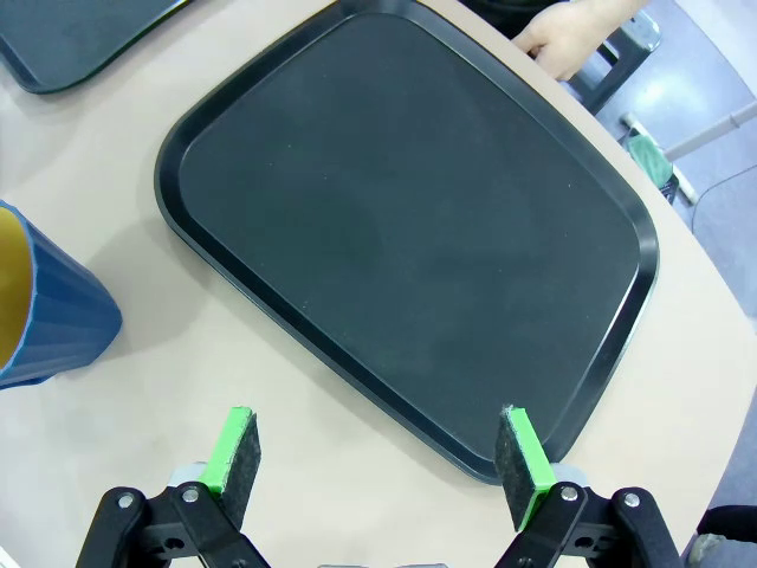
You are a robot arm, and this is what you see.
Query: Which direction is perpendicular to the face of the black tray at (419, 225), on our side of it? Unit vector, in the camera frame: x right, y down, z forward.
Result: [0.21, -0.16, -0.96]
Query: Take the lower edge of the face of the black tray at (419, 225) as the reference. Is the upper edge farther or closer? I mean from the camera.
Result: farther
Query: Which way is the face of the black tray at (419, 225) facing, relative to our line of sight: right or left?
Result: right
